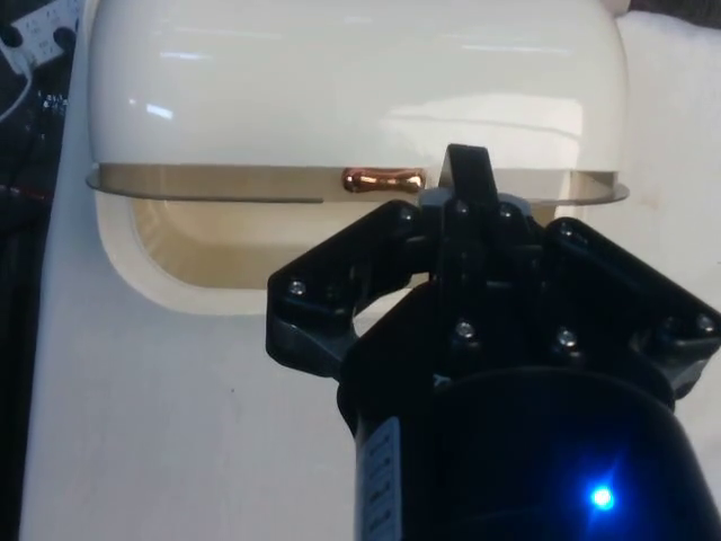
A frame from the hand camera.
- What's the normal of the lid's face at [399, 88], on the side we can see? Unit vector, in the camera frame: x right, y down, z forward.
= [0.15, -0.03, -0.99]
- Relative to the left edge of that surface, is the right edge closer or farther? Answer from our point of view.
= farther
